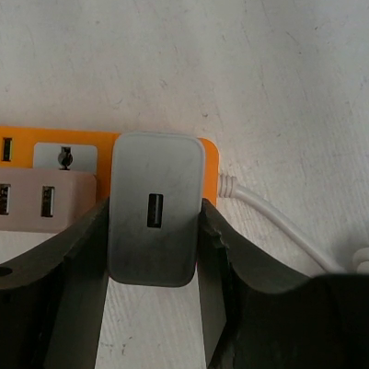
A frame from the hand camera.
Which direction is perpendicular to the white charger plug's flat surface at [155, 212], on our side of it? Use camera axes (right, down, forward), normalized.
(0.07, 0.09, -0.99)
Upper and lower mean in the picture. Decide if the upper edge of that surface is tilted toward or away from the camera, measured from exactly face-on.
toward
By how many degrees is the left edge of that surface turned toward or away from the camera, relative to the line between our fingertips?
toward by 2 degrees
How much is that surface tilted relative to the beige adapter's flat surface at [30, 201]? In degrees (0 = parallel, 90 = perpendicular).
5 degrees
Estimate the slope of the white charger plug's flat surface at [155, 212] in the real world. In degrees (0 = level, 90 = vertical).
5 degrees
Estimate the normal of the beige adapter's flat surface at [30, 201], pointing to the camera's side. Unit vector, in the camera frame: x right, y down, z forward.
(0.02, 0.02, -1.00)
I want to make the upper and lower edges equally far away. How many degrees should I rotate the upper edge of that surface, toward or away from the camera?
turn it away from the camera by 4 degrees
